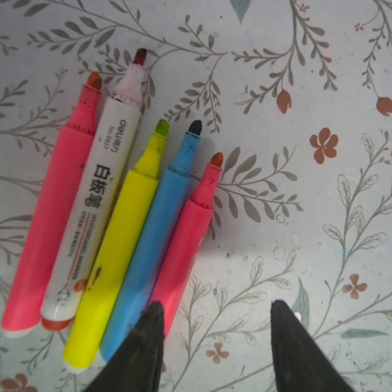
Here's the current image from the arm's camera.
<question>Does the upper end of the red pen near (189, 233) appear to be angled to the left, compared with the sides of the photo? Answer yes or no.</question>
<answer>no</answer>
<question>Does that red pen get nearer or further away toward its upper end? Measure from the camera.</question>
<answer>nearer</answer>
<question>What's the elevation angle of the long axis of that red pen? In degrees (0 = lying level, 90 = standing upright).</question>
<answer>6°</answer>
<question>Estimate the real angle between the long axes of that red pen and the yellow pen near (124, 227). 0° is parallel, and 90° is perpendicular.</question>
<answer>4°</answer>
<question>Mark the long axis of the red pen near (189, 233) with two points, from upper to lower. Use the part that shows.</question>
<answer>(219, 152) and (153, 331)</answer>
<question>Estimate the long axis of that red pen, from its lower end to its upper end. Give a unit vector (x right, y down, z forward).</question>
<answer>(0.36, -0.93, -0.07)</answer>
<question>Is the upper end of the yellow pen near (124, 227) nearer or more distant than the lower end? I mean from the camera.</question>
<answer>nearer</answer>
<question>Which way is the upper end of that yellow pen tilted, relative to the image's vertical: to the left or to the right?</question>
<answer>right</answer>
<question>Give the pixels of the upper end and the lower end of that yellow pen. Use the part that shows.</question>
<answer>(164, 120) and (72, 369)</answer>
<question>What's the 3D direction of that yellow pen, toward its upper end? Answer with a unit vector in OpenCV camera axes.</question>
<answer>(0.37, -0.92, -0.14)</answer>
